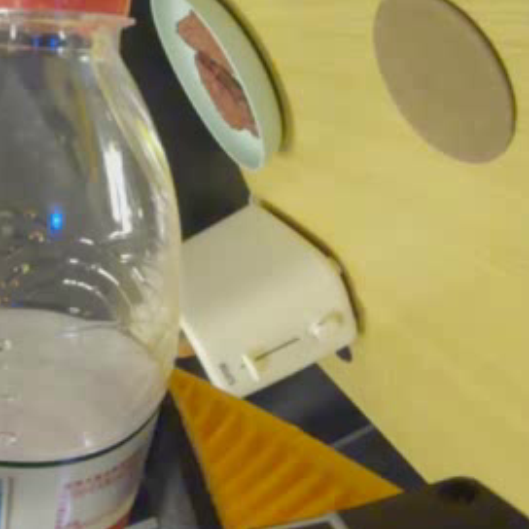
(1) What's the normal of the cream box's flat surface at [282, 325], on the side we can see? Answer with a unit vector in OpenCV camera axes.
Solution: (0.35, 0.38, -0.86)
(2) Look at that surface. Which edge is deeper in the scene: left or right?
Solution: Right.
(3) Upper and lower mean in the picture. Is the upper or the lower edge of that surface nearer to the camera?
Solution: Upper.
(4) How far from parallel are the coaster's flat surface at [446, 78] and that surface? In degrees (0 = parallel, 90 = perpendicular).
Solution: 89°.
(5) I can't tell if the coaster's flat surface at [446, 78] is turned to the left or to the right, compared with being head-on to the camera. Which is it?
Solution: Left.
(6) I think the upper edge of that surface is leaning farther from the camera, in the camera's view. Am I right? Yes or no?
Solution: No.
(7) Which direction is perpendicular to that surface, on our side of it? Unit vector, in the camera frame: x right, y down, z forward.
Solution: (-0.86, 0.48, -0.16)
